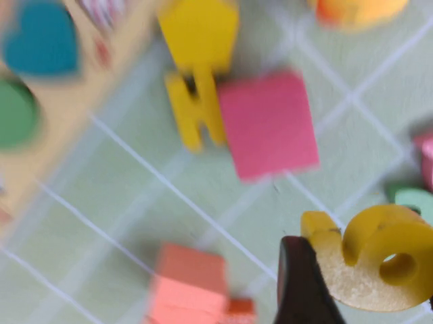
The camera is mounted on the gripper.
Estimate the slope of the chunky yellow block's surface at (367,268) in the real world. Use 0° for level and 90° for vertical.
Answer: 7 degrees.
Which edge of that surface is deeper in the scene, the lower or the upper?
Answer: Lower.
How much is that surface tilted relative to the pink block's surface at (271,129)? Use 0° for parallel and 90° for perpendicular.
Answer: 5 degrees.
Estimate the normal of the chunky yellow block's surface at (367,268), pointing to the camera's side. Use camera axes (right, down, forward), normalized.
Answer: [-0.02, 0.21, -0.98]
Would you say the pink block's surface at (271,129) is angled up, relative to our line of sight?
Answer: No.
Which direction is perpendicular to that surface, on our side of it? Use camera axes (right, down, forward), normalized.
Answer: [-0.06, 0.28, -0.96]
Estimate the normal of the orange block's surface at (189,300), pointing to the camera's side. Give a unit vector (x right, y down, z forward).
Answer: [-0.01, 0.30, -0.95]
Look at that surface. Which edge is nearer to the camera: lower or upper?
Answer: Upper.
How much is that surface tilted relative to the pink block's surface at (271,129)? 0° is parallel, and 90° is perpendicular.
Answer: 3 degrees.
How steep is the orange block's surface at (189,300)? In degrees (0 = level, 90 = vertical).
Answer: 2 degrees.
